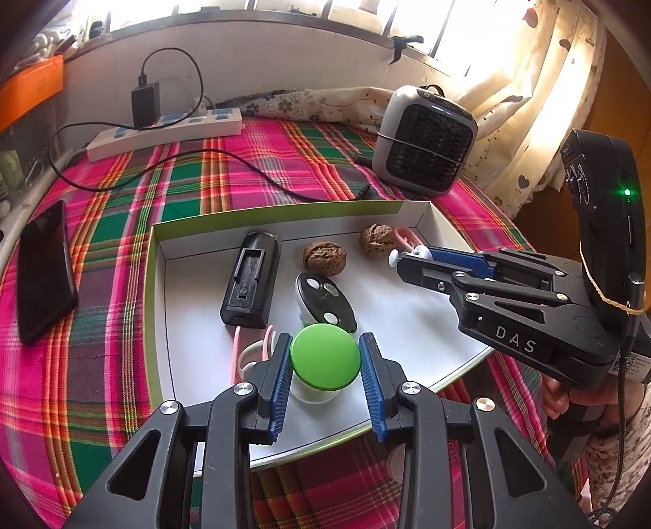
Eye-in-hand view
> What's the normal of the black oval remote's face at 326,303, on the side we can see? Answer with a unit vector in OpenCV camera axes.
(0.59, -0.67, -0.45)
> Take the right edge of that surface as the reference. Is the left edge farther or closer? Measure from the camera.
closer
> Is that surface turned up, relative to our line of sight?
yes
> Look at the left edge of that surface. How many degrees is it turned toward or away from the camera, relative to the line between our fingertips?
toward by 36 deg
